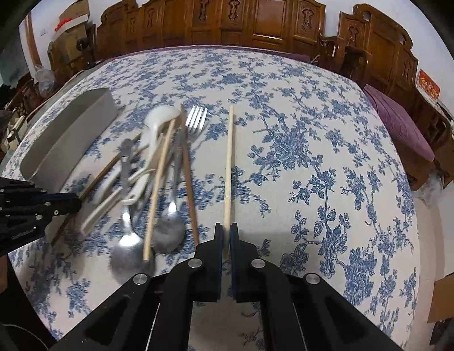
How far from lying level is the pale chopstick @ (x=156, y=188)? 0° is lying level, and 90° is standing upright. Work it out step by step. Ends: upper (x=174, y=117); lower (x=146, y=261)
Axis, lower to upper (right, down, forward): (-0.04, -0.81, 0.58)
Up: (0.00, -0.58, -0.81)
Result: 0°
